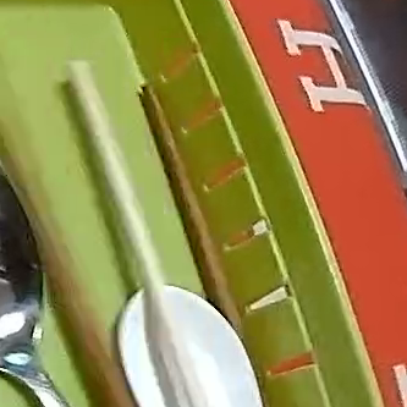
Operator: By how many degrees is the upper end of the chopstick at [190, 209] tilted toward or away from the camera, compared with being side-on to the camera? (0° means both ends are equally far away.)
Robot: away from the camera by 16°
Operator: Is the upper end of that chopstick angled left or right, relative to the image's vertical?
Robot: left
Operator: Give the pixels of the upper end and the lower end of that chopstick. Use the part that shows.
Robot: [145, 84] and [234, 334]
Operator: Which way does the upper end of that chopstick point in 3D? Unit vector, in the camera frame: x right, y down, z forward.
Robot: [-0.32, -0.91, 0.27]
